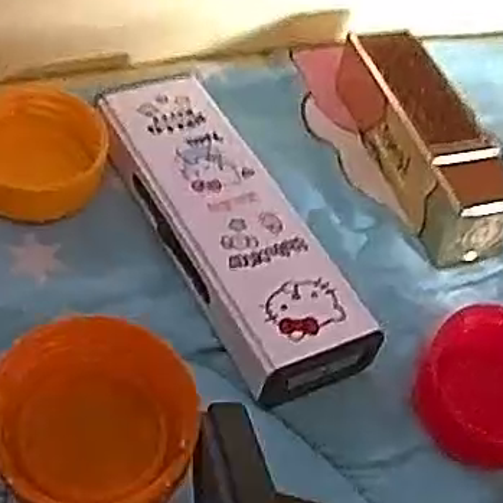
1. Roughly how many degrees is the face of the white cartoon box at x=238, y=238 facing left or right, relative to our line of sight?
13 degrees right
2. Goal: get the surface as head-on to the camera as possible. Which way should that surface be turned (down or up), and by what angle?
Turn it 42 degrees down
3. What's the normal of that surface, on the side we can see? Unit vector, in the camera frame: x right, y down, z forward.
[0.19, -0.65, -0.74]
